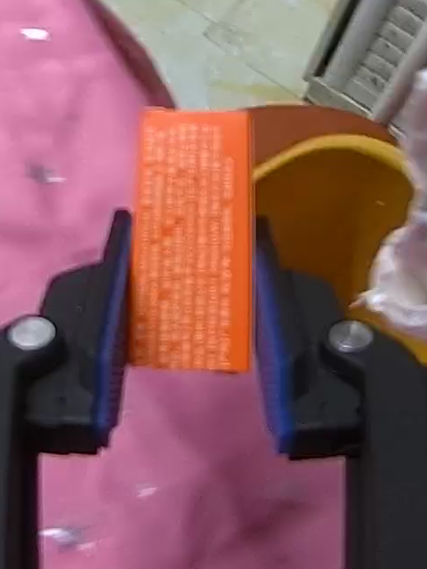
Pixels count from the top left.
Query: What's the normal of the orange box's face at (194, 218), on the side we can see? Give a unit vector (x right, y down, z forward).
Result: x=0.06, y=-0.11, z=-0.99
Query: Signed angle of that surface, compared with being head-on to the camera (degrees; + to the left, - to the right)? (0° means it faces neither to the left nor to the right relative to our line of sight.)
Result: -1
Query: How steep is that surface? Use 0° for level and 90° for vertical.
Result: 12°
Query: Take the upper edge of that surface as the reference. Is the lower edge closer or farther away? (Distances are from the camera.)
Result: Closer
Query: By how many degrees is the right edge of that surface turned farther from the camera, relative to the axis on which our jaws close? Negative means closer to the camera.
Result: 0
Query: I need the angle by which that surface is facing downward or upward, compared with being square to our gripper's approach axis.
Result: 40° upward
